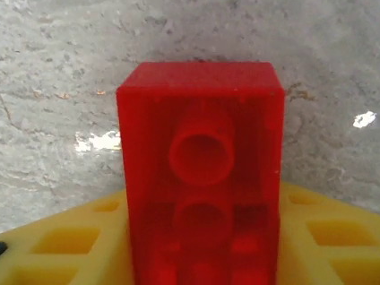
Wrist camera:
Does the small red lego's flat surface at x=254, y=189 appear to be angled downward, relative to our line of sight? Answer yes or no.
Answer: yes
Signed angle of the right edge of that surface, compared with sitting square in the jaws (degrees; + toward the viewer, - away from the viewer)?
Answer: 2
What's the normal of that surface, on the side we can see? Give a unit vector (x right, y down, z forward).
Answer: x=-0.06, y=0.41, z=-0.91
